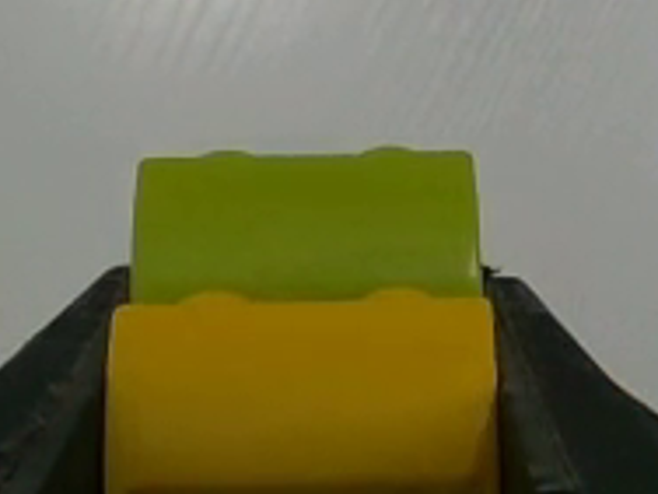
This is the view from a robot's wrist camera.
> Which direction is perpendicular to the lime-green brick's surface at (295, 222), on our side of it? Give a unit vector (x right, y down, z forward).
x=-0.02, y=-0.45, z=-0.89
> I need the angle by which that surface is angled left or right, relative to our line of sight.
left by 3°
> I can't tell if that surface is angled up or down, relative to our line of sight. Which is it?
up
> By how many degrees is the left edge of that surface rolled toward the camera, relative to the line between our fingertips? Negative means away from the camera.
1
